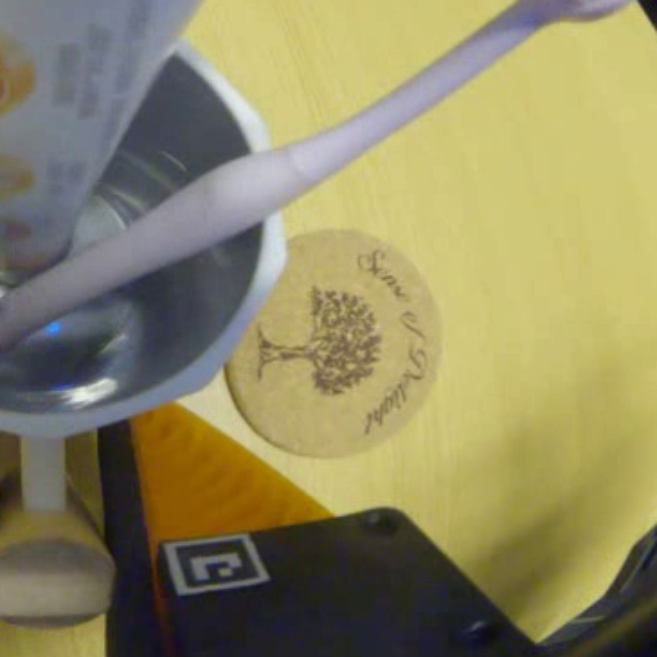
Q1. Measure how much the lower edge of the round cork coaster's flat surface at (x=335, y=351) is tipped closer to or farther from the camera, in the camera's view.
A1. 2° closer

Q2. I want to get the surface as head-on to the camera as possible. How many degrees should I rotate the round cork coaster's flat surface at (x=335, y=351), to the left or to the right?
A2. Turn it 33° left

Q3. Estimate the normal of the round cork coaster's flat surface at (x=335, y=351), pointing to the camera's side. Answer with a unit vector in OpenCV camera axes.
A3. (0.53, -0.08, -0.84)

